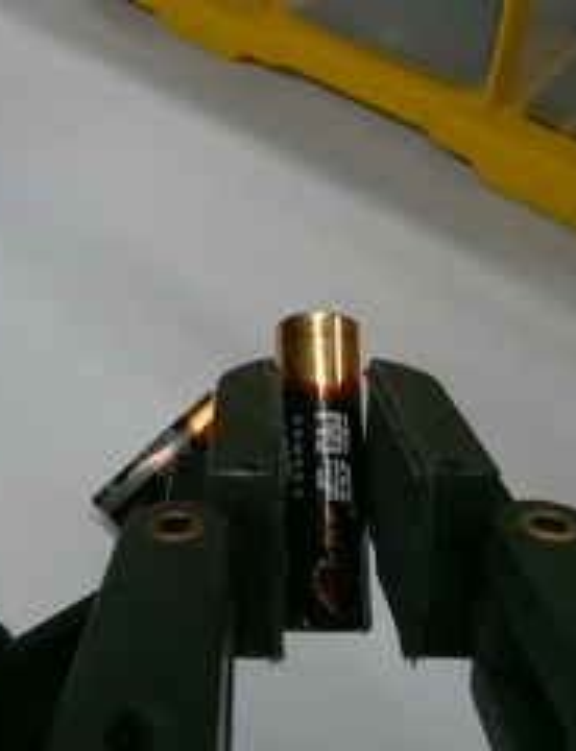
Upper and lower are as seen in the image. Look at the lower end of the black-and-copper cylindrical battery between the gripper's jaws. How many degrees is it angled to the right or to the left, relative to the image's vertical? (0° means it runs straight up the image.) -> to the right by 3 deg
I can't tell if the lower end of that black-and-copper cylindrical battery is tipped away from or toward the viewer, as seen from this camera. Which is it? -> toward the viewer
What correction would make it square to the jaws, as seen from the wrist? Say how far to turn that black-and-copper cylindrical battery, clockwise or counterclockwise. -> turn it clockwise by 1 deg
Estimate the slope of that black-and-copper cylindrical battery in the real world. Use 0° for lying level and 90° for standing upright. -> 16 deg
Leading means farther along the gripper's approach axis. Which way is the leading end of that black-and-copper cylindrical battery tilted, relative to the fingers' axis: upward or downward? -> upward
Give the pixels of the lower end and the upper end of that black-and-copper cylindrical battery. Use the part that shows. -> [332, 630] and [318, 311]
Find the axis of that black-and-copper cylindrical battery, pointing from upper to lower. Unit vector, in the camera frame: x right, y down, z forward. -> (0.03, 0.95, -0.31)
